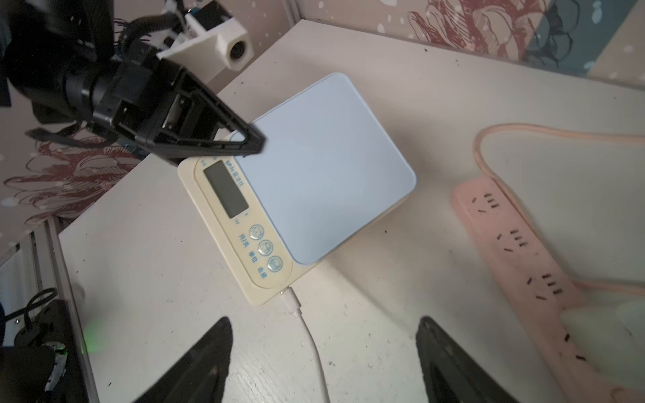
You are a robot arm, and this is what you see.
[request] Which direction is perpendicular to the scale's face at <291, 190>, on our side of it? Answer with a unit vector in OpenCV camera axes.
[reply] (0.00, -0.14, -0.99)
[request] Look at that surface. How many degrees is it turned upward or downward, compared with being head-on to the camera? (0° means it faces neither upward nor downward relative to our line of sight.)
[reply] 11° upward
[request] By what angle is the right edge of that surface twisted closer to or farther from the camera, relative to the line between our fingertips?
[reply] 0°
